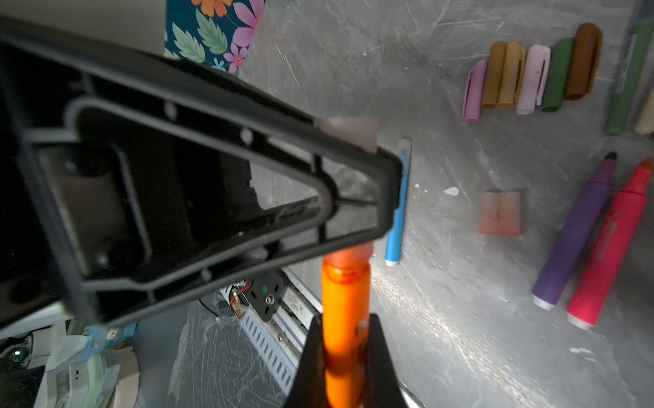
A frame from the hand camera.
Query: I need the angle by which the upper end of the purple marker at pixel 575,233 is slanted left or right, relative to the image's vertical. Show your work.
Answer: Ends: upper 614,152; lower 539,306
Result: 26° right
